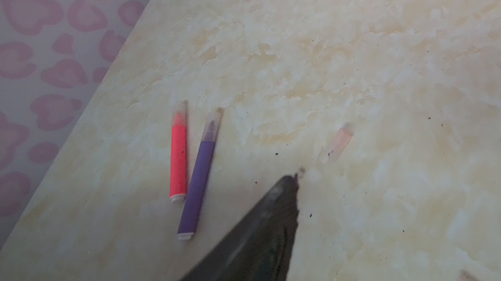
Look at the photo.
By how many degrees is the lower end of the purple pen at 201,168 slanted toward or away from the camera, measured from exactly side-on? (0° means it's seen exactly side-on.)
15° toward the camera.
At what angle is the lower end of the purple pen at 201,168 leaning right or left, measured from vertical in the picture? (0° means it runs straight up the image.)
14° left.
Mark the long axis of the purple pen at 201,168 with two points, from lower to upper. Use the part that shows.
184,240 and 216,108
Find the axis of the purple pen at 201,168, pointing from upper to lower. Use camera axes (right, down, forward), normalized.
[-0.08, 0.94, -0.32]
